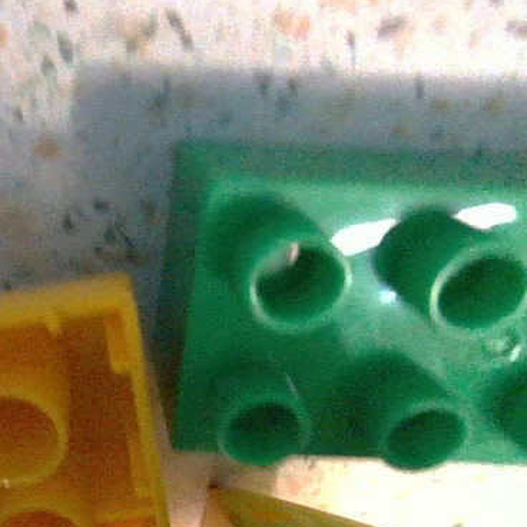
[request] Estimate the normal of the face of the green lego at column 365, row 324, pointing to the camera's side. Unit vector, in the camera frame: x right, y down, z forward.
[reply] [0.26, 0.40, -0.88]
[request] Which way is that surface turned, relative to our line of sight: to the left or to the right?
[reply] to the right
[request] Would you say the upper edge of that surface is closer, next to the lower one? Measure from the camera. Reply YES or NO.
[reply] YES
